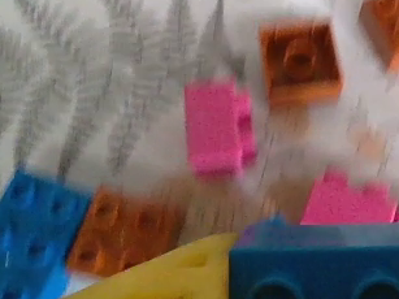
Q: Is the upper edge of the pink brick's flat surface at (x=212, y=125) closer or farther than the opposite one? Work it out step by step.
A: Normal (right, down, forward): (-0.17, -0.25, -0.95)
Result: farther
